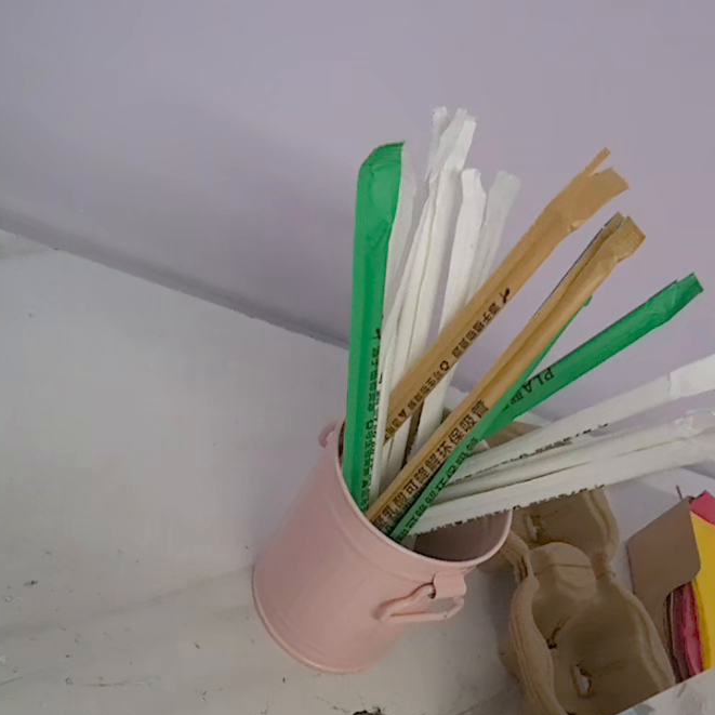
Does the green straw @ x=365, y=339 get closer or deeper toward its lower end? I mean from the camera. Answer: Deeper.
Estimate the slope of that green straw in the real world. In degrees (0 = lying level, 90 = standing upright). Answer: 66 degrees.
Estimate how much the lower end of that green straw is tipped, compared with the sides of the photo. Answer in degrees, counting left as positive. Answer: 4
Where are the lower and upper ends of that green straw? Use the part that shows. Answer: x=354, y=507 and x=379, y=142
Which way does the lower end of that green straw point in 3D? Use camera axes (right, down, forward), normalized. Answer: x=-0.05, y=0.84, z=0.55
